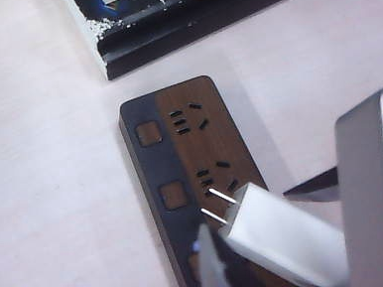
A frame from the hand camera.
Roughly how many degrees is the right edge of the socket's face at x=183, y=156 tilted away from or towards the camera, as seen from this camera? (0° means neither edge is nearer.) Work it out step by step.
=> Normal (right, down, forward): x=0.13, y=-0.26, z=-0.96
Result: 7° away from the camera.
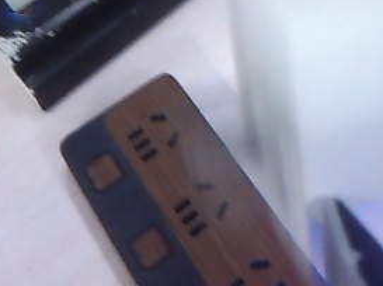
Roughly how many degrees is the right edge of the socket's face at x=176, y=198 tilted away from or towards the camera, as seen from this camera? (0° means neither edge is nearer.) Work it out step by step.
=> Normal (right, down, forward): x=-0.01, y=-0.29, z=-0.96
Result: 2° towards the camera.
